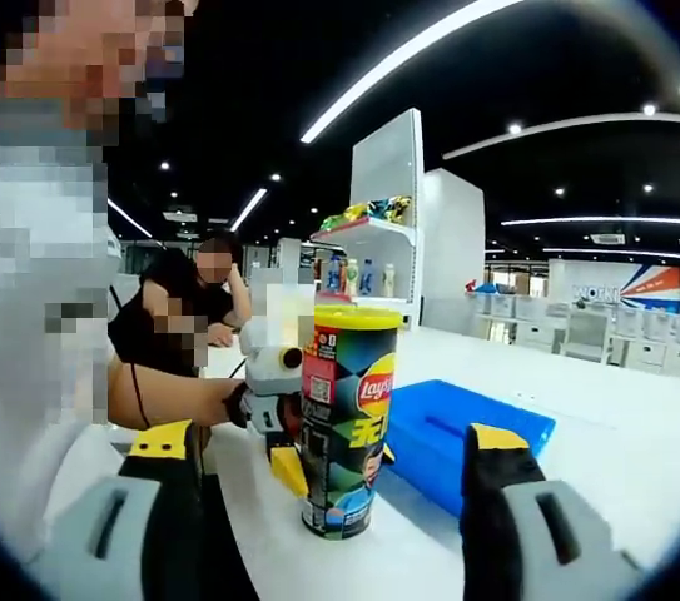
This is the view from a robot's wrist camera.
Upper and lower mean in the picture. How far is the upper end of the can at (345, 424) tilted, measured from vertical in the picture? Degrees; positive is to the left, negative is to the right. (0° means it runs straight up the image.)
-4
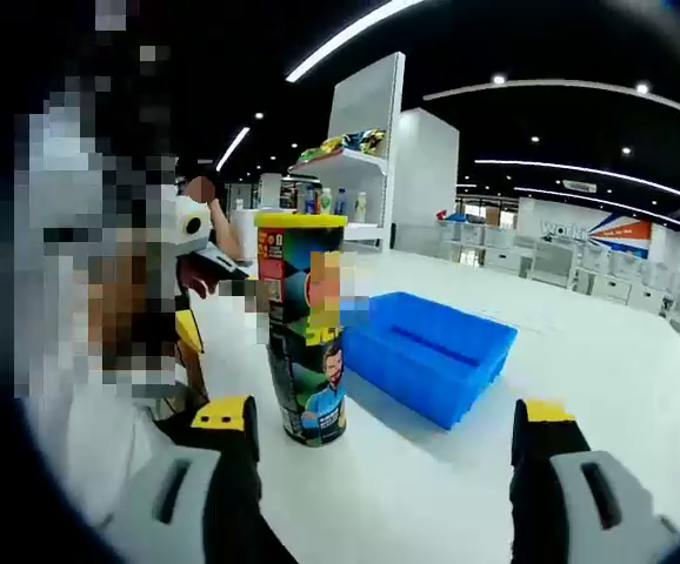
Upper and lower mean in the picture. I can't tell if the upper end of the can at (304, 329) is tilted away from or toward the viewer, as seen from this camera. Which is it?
toward
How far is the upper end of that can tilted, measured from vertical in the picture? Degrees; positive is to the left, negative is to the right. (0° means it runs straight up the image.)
3
